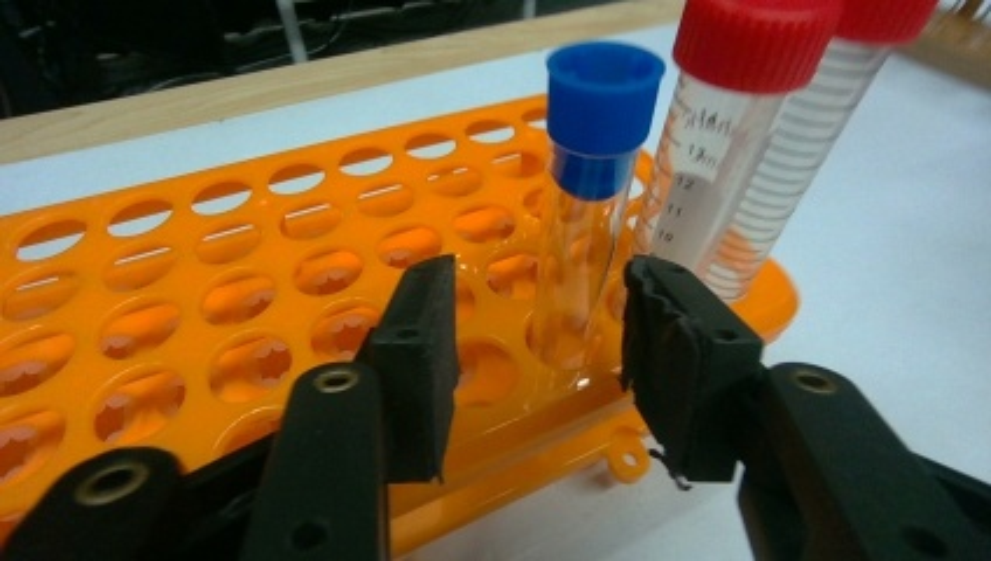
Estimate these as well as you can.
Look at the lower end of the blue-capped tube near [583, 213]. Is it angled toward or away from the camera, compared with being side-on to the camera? Away
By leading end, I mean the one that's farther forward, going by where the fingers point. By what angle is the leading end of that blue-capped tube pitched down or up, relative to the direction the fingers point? Down by 57 degrees
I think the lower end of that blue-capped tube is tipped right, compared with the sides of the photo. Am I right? No
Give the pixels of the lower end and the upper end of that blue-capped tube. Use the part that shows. [552, 367] and [615, 43]
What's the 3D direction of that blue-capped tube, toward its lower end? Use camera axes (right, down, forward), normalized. (-0.01, 0.64, 0.77)
